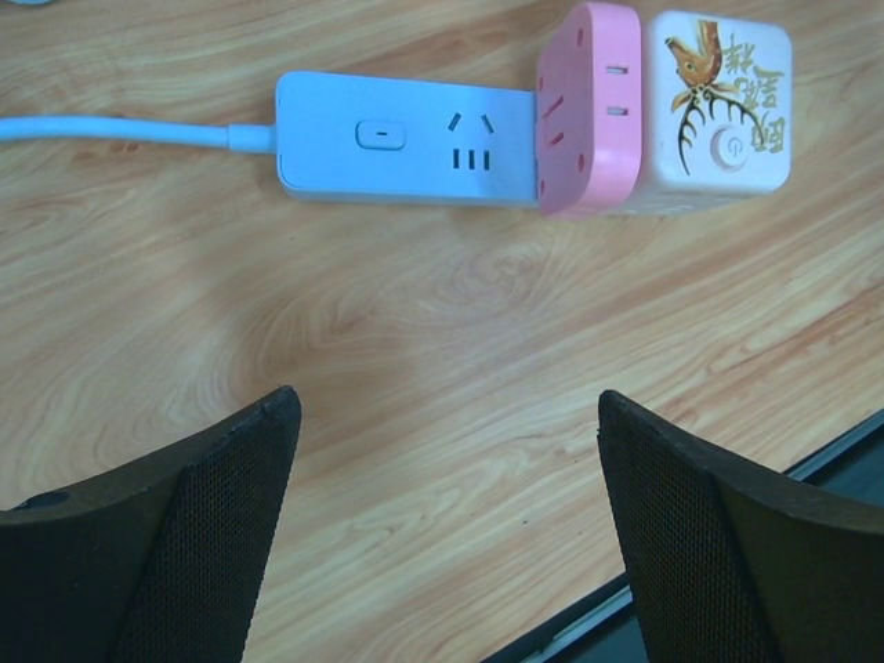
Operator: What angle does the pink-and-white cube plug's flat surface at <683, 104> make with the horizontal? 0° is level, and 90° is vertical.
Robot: 2°
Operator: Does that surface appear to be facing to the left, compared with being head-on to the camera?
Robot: no
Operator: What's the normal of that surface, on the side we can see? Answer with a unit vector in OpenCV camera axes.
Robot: [0.21, 0.04, -0.98]
